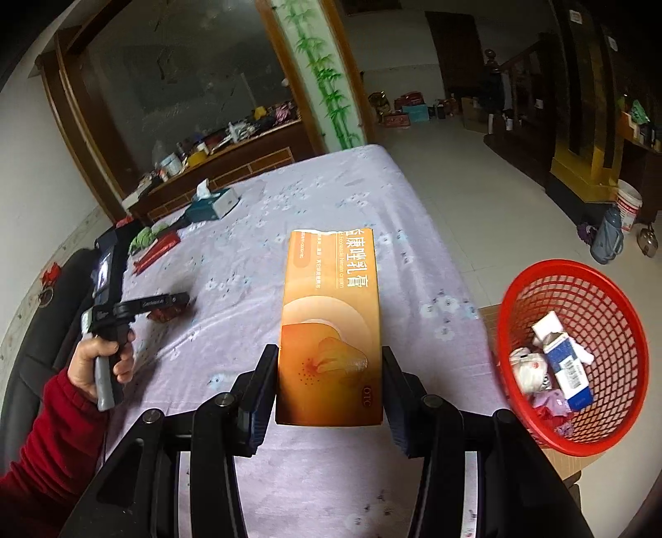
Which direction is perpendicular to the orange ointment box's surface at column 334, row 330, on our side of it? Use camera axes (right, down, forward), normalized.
[-0.08, -0.49, -0.87]
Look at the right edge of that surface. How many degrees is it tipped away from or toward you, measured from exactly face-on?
4 deg toward
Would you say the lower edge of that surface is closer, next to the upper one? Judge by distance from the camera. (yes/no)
Yes
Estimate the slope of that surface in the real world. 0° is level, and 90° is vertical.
22 deg
